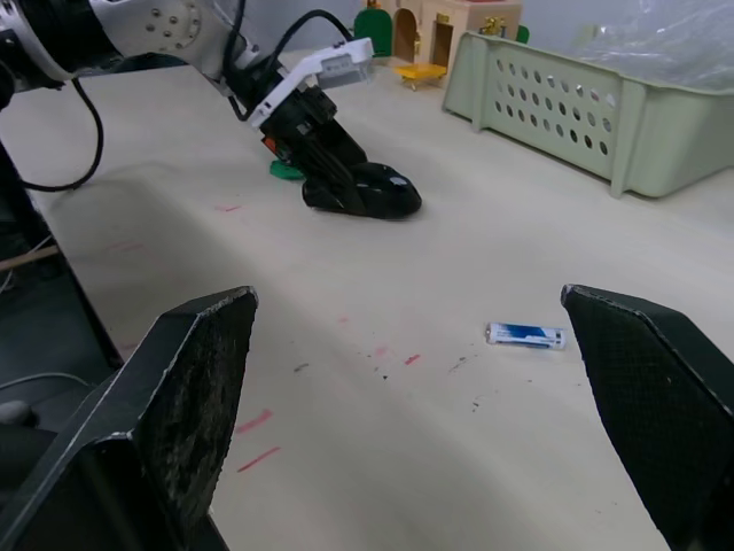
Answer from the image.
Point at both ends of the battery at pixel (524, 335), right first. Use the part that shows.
(566, 339) and (485, 332)
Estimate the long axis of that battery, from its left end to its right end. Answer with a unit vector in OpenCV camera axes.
[1.00, 0.09, -0.03]
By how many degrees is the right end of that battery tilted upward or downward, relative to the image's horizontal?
Downward by 5°.
